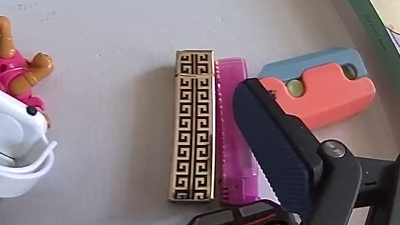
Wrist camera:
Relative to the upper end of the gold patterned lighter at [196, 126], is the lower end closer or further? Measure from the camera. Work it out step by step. Ends: lower [192, 202]; upper [196, 49]
Axis, upper to lower (right, down, forward): [0.01, 0.95, -0.31]
Result: Closer.
